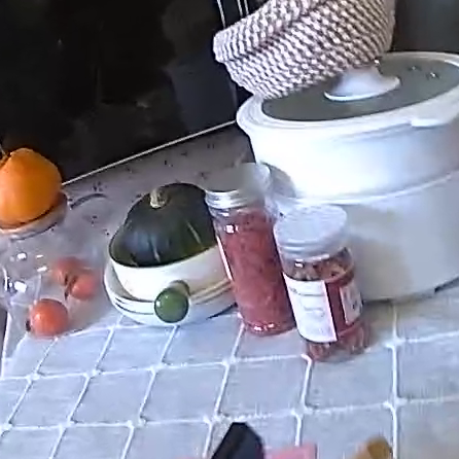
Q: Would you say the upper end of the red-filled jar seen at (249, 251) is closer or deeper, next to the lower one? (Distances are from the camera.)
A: closer
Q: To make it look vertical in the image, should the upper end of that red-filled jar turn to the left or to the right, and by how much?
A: turn it 14 degrees right
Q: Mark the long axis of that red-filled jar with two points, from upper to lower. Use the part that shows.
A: (229, 167) and (272, 335)
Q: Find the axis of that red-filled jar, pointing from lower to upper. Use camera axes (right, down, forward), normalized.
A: (-0.24, -0.90, -0.37)
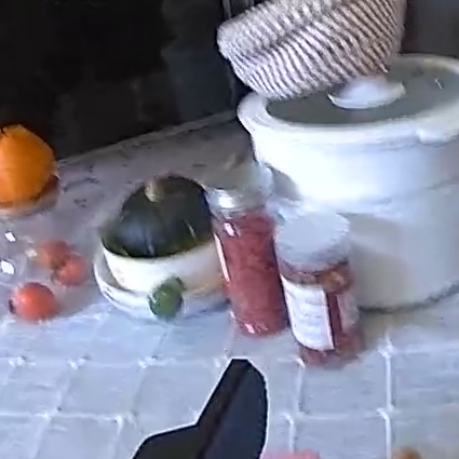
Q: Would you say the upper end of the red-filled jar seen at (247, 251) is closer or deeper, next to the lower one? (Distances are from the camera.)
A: closer
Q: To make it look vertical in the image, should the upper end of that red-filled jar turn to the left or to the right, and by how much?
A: turn it 9 degrees right
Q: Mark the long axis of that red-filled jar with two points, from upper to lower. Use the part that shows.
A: (235, 165) and (261, 336)
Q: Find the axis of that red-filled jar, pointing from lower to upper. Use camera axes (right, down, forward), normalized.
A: (-0.14, -0.90, -0.40)
